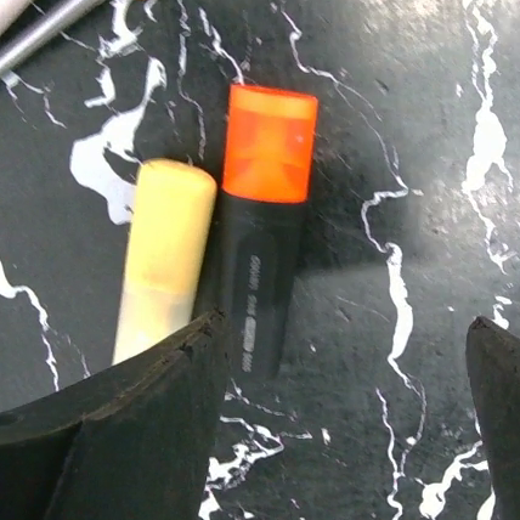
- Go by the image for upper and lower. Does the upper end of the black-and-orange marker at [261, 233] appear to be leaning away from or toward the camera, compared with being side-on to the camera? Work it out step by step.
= Ends: upper [270, 88]; lower [252, 376]
Axis, lower to upper (right, down, forward): (0.05, -0.89, -0.45)
Result: toward
